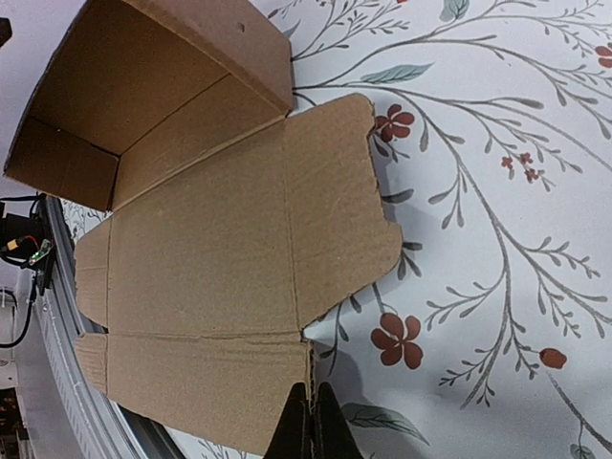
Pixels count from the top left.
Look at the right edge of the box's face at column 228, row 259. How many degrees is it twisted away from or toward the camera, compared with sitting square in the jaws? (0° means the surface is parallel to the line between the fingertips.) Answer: 32 deg toward
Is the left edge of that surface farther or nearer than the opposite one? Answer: Farther
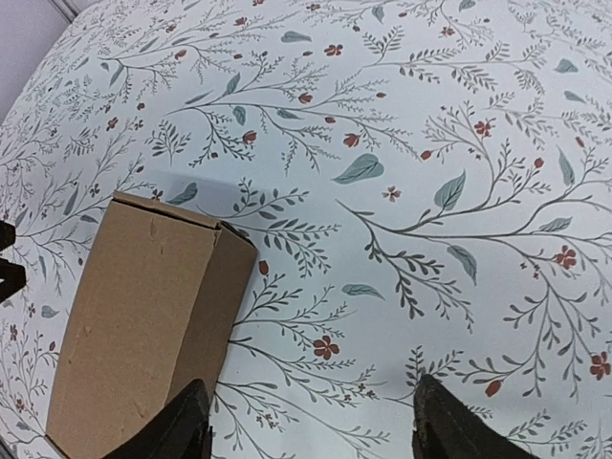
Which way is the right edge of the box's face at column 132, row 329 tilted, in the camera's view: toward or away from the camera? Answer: Toward
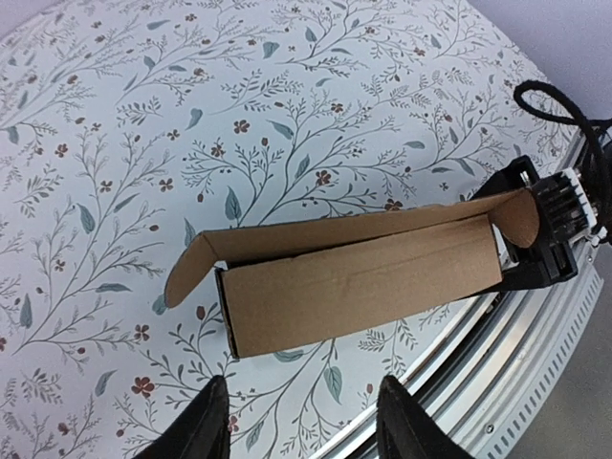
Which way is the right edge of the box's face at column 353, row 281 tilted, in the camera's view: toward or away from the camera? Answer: Away
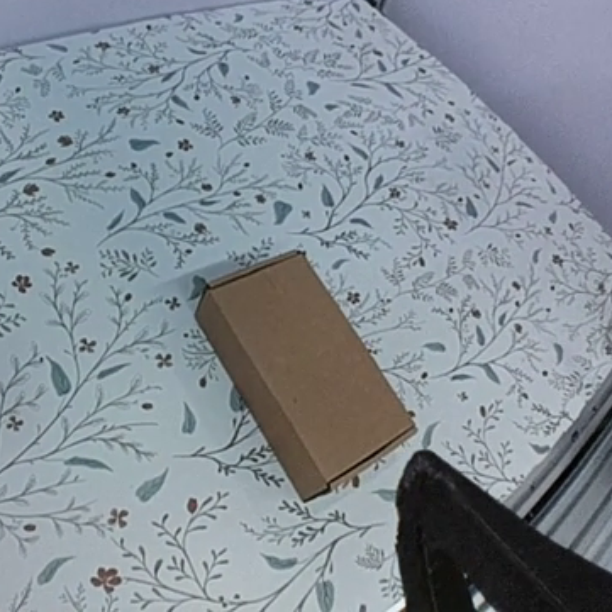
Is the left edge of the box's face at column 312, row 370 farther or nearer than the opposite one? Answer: Nearer
